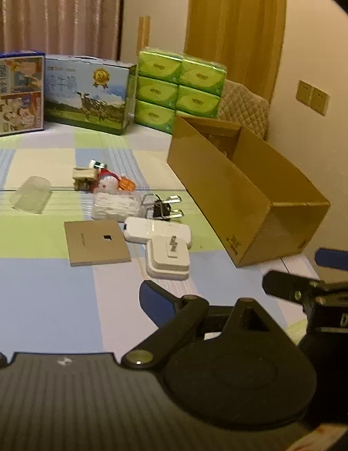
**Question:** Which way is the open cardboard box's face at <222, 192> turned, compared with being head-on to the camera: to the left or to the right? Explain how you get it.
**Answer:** Normal (right, down, forward): [-0.89, 0.07, -0.45]
Result: left

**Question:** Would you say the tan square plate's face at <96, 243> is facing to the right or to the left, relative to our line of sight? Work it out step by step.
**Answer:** Normal (right, down, forward): [0.30, -0.73, -0.61]
Result: right

